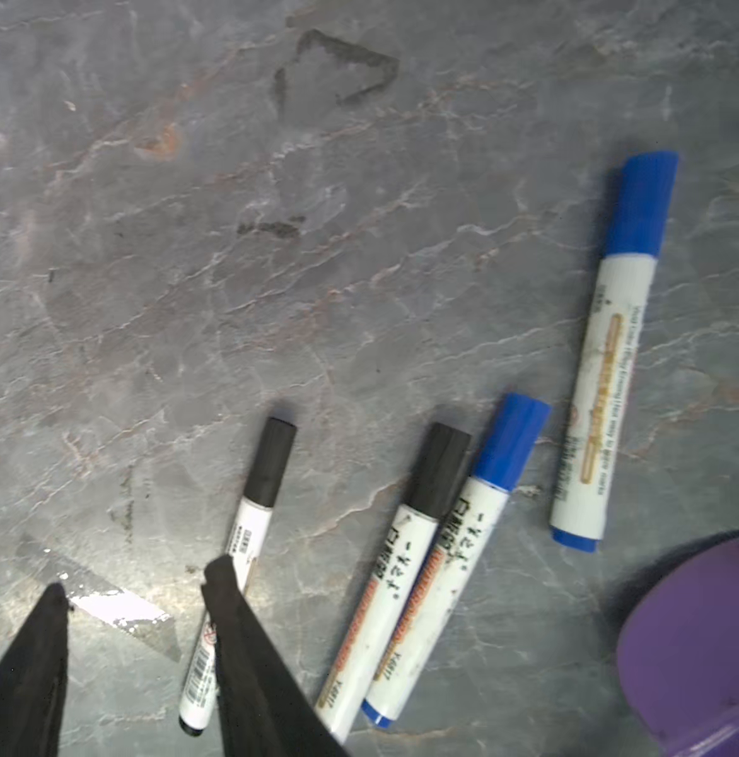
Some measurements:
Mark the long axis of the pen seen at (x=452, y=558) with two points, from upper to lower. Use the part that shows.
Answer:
(x=530, y=398) and (x=373, y=722)
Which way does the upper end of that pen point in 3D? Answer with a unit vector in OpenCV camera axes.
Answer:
[0.39, -0.92, 0.07]
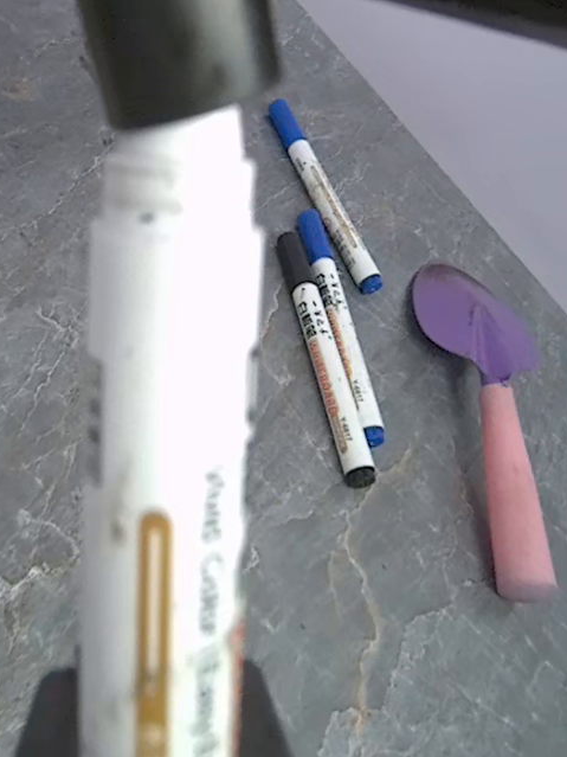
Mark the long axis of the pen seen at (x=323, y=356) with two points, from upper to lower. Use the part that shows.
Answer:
(x=285, y=231) and (x=363, y=487)
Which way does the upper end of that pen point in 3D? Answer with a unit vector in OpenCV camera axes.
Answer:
[-0.23, -0.86, 0.46]
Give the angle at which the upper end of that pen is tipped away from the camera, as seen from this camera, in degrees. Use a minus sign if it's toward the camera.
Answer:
29
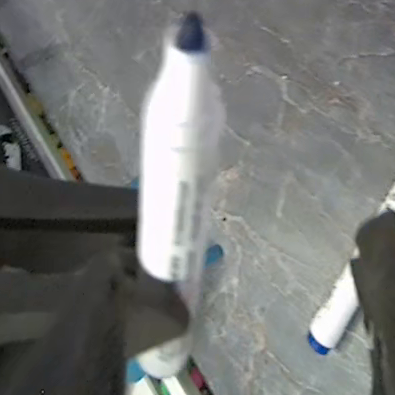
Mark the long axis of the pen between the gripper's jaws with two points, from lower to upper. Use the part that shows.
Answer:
(x=167, y=327) and (x=187, y=12)
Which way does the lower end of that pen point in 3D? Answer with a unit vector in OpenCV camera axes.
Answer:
[-0.05, 0.56, 0.83]
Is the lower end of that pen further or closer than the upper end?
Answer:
further
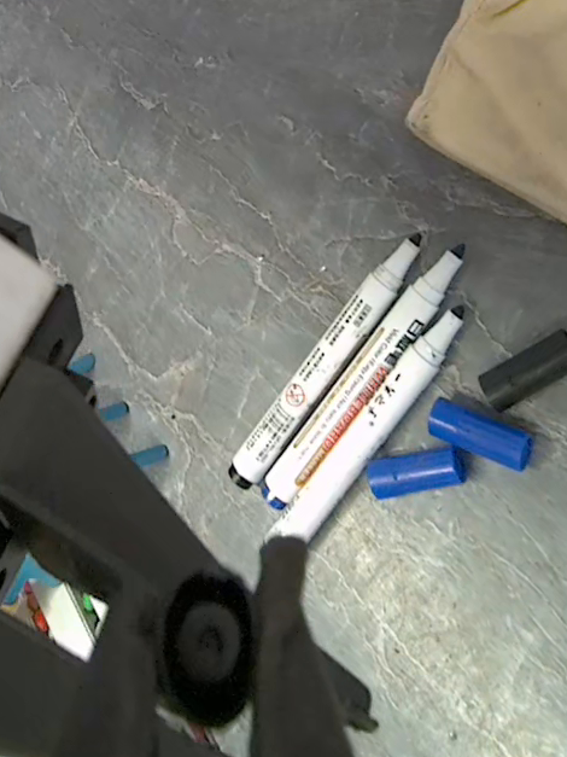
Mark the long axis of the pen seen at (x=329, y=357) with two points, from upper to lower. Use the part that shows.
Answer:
(x=421, y=235) and (x=234, y=482)
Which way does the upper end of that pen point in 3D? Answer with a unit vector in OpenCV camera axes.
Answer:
[0.61, -0.74, -0.27]
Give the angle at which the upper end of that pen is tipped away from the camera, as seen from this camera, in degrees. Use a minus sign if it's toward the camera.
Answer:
-13
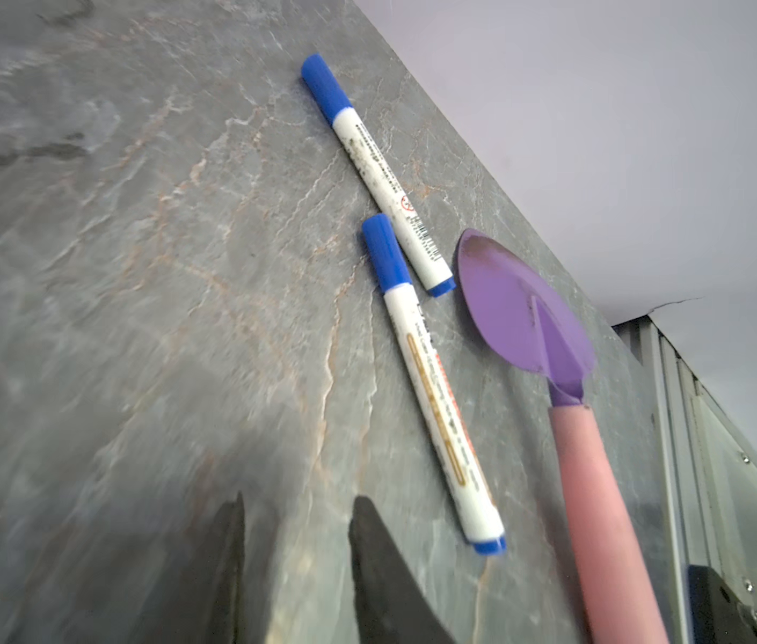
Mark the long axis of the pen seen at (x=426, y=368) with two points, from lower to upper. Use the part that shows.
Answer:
(x=493, y=554) and (x=371, y=217)
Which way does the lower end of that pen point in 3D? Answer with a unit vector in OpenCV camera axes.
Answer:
[0.33, 0.93, -0.16]
